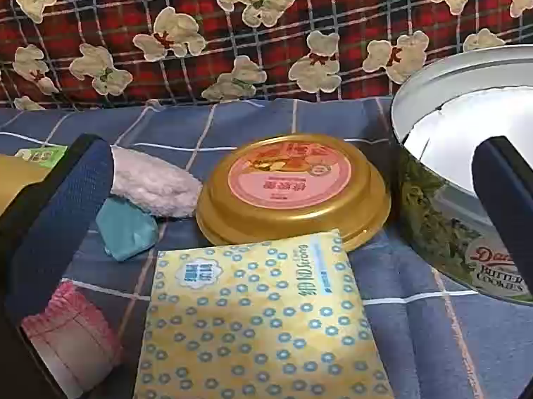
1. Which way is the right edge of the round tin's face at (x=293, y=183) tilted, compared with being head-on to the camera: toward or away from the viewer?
toward
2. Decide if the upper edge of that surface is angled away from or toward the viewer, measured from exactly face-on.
away
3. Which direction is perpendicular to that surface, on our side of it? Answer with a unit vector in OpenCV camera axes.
[-0.12, -0.78, -0.62]
